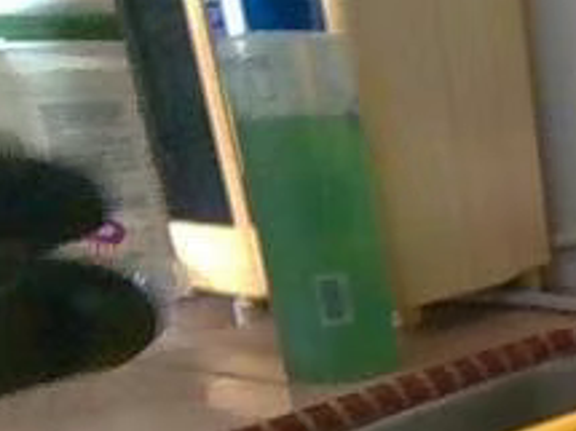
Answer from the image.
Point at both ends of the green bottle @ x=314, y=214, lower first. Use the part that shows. x=338, y=382 and x=289, y=33
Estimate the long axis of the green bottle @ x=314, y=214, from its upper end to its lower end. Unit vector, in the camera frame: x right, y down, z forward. (0.09, 0.99, 0.10)
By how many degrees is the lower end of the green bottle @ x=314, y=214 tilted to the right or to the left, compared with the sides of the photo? 8 deg to the right.
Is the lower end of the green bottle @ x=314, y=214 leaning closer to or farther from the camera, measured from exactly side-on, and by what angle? 6 deg farther from the camera.
